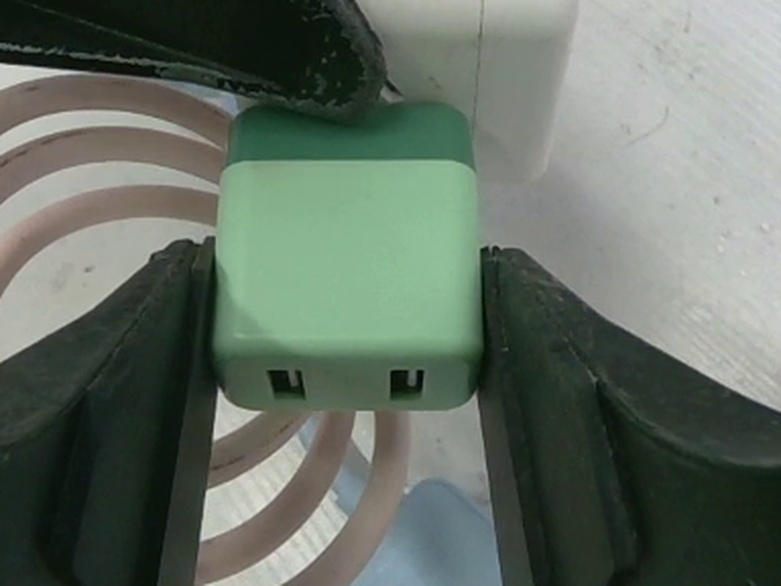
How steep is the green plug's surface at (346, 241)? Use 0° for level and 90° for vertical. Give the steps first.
Normal (right, down, forward): x=0.01, y=-0.38, z=-0.92
Up: x=-0.29, y=-0.29, z=-0.91
Result: 18 degrees
